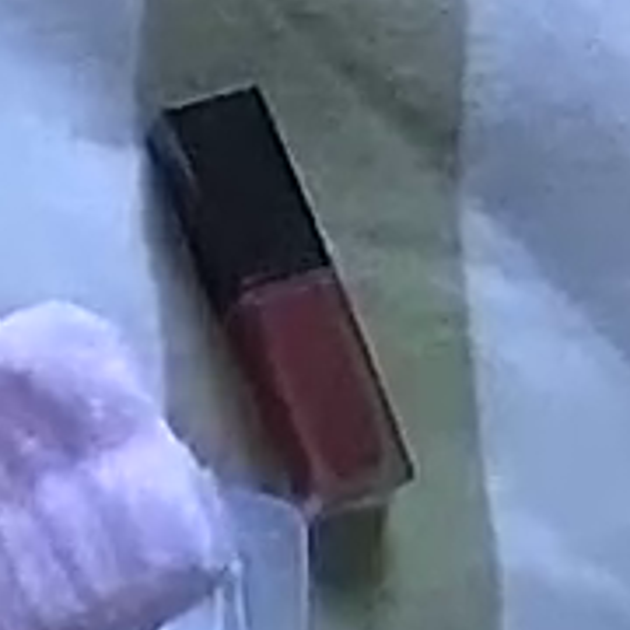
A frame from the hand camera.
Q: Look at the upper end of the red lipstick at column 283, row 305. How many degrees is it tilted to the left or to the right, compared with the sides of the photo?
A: left by 20 degrees
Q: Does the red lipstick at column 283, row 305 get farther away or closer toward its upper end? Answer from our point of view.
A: farther away
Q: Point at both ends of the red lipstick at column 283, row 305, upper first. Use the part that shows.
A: column 205, row 98 and column 355, row 513
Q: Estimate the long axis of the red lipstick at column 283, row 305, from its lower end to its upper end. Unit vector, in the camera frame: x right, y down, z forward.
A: (-0.33, -0.93, 0.16)
